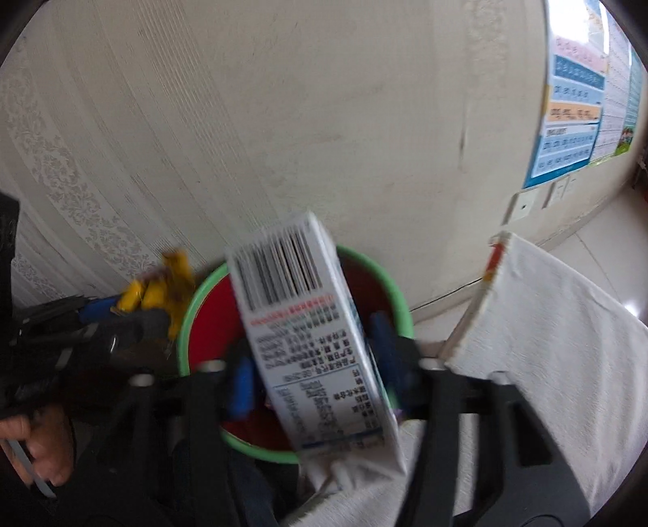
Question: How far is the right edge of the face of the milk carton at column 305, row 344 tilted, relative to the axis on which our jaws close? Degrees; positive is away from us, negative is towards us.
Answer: -5

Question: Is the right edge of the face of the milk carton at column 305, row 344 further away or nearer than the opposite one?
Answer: nearer

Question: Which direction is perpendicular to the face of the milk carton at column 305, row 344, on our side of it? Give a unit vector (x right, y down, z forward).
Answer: (-0.08, -0.15, -0.99)

